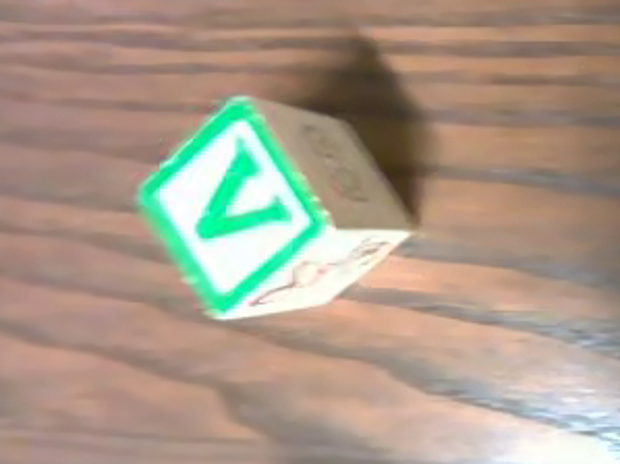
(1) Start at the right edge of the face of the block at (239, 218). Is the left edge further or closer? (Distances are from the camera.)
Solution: further
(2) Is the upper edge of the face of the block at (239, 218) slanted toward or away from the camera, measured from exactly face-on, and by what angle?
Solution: 1 degree away from the camera
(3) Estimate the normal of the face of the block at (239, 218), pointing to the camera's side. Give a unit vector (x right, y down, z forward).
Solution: x=-0.59, y=0.00, z=-0.81
